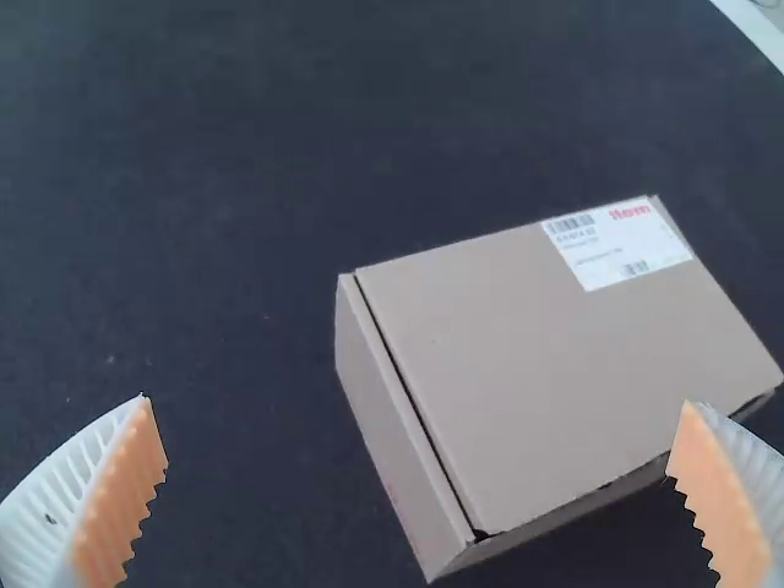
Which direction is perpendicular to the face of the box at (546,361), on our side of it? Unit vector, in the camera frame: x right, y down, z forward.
[0.07, -0.55, -0.83]
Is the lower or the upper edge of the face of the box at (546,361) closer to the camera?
the lower edge
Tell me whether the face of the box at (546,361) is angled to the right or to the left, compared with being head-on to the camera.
to the right
